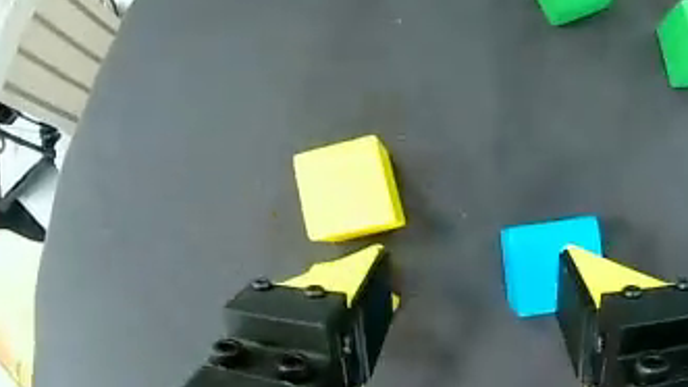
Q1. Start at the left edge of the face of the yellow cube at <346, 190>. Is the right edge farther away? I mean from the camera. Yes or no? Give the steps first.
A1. Normal (right, down, forward): x=-0.26, y=-0.10, z=-0.96
Result: No.

